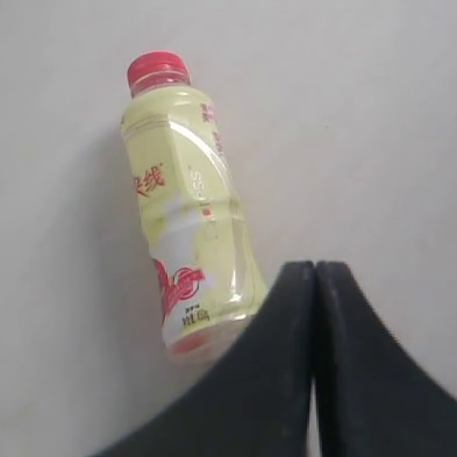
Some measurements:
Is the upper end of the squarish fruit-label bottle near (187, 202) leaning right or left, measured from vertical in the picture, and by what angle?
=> 14 degrees left.
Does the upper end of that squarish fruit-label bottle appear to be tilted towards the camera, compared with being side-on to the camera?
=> No.
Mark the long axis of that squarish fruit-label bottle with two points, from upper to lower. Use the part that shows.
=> (150, 52) and (223, 355)
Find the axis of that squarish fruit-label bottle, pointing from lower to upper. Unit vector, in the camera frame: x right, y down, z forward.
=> (-0.25, -0.92, 0.31)
